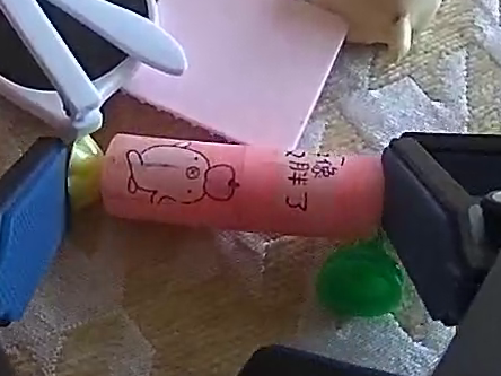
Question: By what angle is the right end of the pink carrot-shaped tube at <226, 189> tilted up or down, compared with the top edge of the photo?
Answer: Down by 6 degrees

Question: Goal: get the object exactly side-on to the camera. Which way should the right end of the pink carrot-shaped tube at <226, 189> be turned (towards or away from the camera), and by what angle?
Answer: Turn it away from the camera by 9 degrees

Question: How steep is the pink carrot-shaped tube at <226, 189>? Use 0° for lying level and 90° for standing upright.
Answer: 13 degrees

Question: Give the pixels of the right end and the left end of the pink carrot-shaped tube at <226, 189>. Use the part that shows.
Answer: <384, 201> and <69, 171>

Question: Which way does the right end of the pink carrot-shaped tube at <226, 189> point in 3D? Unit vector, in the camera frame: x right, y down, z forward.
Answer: [0.99, 0.09, -0.13]

